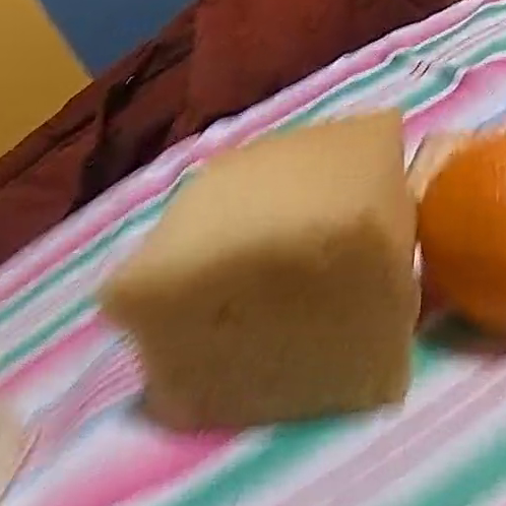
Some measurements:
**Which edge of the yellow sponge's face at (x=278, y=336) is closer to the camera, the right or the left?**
right

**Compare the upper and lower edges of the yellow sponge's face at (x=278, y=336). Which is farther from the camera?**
lower

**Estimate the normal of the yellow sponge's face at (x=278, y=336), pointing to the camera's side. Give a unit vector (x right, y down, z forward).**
[-0.17, 0.49, -0.85]

